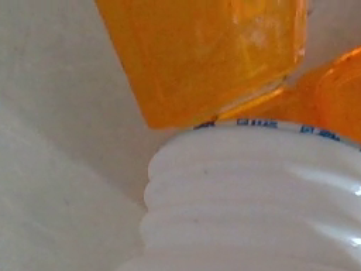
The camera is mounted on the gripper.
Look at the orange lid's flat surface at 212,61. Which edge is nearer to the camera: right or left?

Left.

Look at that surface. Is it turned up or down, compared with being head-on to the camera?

Down.

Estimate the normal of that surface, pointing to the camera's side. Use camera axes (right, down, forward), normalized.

(0.38, 0.74, -0.56)

